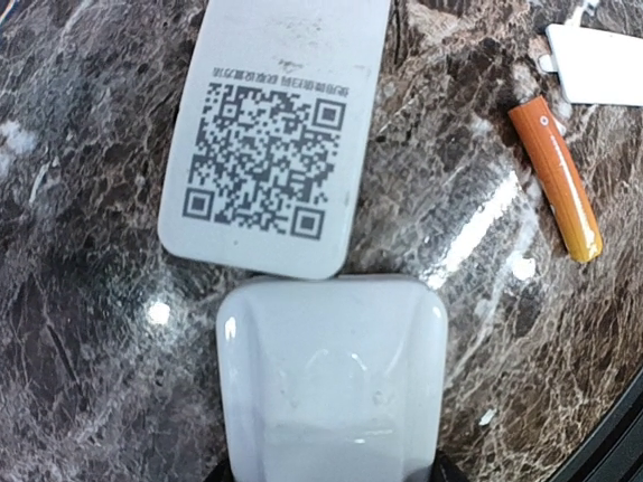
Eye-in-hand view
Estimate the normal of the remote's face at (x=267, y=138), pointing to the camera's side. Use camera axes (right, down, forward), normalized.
x=0.03, y=0.06, z=-1.00

